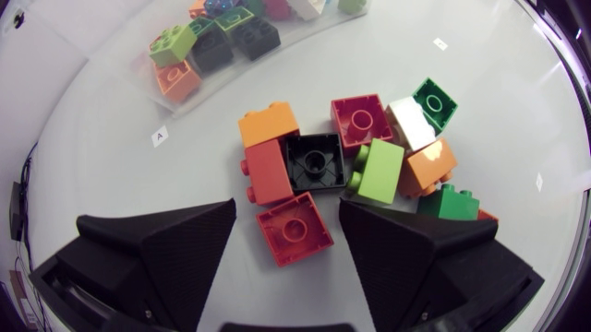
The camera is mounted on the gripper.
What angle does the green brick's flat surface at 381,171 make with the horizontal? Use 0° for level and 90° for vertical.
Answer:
1 degree
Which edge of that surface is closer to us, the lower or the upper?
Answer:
lower
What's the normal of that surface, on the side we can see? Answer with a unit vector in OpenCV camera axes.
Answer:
(-0.08, -0.23, -0.97)
